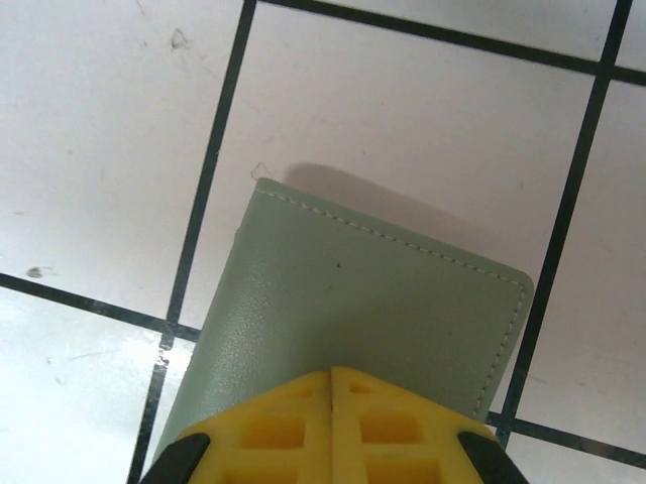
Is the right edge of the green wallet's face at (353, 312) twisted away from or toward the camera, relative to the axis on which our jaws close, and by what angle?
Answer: Toward the camera by 3 degrees
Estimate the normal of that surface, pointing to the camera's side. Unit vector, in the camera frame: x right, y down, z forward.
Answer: [-0.06, 0.02, -1.00]
